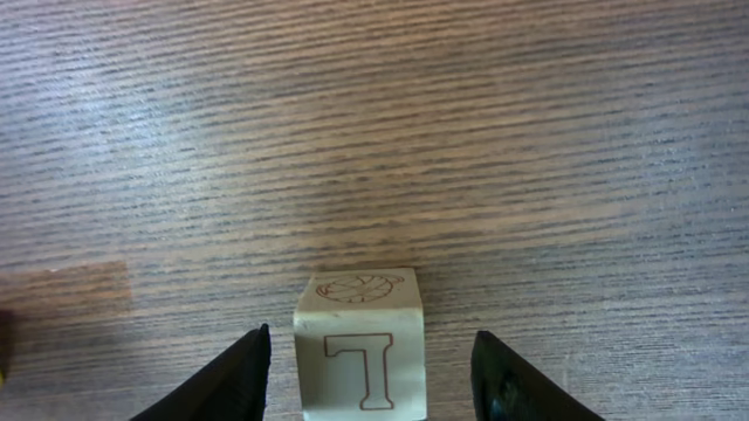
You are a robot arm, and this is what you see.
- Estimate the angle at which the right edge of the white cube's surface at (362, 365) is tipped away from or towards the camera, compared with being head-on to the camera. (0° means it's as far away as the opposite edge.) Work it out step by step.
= Normal (right, down, forward): [0.00, 0.10, -0.99]
Result: towards the camera by 2°
